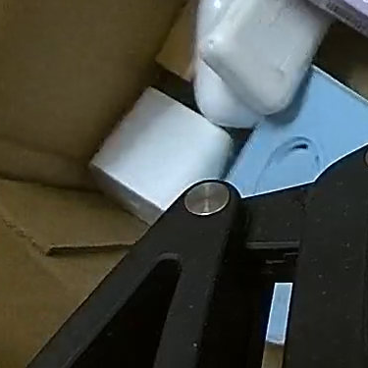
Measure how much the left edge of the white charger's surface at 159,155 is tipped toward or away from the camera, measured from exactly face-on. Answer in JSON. {"direction": "away", "degrees": 24}
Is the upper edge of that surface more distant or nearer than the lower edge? more distant
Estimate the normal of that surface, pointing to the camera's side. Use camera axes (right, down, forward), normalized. x=-0.35, y=-0.30, z=-0.89
